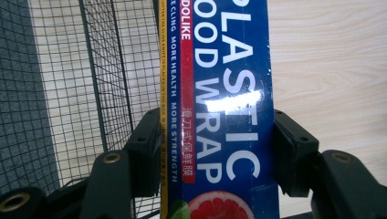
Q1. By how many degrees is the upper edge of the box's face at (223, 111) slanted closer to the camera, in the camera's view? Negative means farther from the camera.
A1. -7

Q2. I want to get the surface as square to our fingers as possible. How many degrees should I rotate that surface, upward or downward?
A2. turn it 25° down

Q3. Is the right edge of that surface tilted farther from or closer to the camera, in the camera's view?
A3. farther

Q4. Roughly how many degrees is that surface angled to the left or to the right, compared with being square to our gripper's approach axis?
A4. 12° right

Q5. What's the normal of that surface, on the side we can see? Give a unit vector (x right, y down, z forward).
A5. (0.19, -0.13, -0.97)

